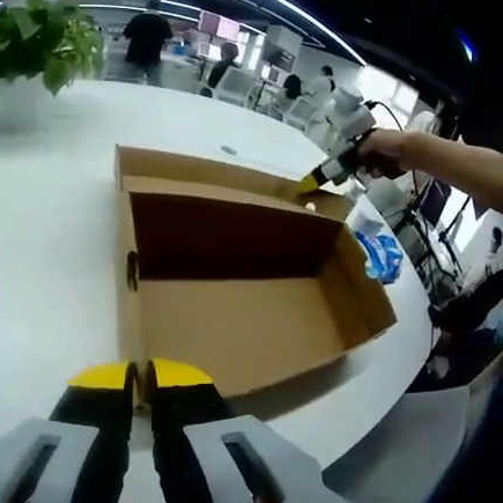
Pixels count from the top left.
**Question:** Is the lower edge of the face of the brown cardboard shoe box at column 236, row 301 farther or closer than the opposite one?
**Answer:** closer

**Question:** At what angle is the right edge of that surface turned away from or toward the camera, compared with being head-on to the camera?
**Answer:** 31 degrees away

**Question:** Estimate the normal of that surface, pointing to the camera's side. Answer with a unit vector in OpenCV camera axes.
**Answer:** x=0.48, y=-0.61, z=-0.64

